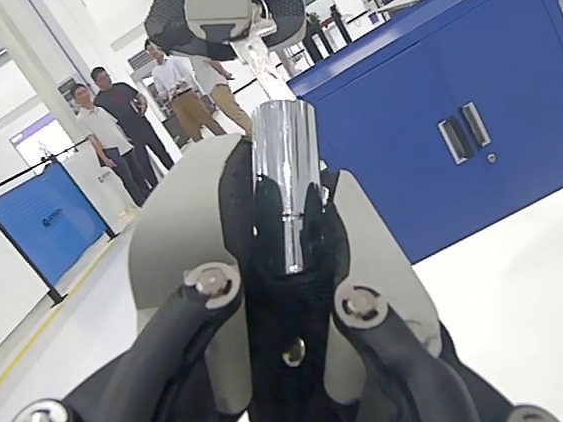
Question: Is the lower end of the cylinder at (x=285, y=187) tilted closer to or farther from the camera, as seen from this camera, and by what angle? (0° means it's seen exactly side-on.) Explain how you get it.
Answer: Ends: lower (x=285, y=275); upper (x=285, y=99)
Axis, upper to lower (right, down, forward): [0.00, 0.96, -0.28]
Result: 20° closer.

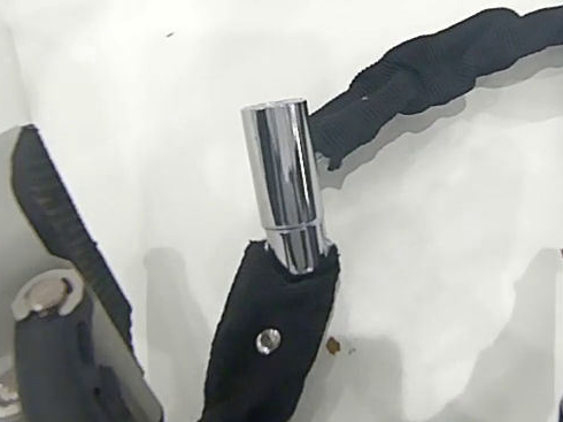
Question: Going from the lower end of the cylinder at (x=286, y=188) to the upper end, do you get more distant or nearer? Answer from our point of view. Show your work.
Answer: Ends: upper (x=268, y=102); lower (x=304, y=275)
Axis, lower to upper (right, down, forward): [-0.21, -0.96, -0.21]
Result: Nearer.

